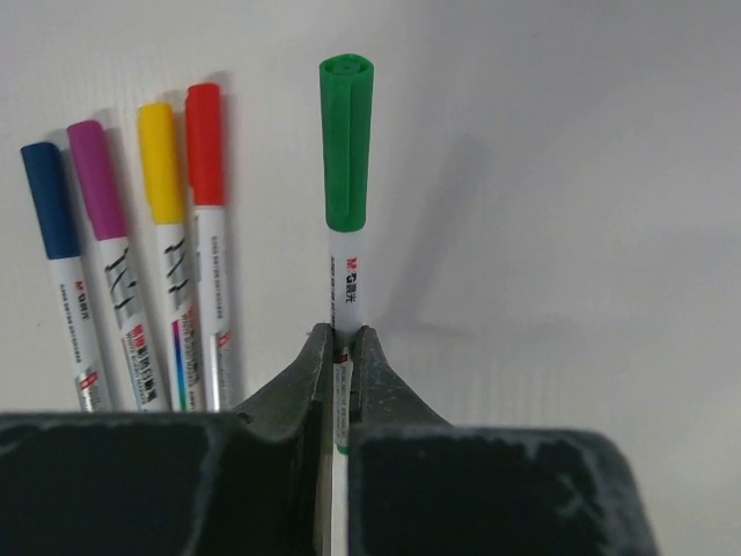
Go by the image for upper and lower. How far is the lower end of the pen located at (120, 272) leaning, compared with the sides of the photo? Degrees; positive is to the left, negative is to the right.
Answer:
-14
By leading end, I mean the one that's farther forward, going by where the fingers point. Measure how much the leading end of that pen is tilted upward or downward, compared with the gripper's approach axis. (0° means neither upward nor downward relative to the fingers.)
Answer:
49 degrees upward
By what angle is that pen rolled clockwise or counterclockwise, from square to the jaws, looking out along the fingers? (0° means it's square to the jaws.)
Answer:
12 degrees counterclockwise
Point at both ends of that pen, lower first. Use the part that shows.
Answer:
(157, 413) and (81, 121)
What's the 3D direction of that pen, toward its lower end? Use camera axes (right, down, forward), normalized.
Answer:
[0.17, 0.97, 0.15]
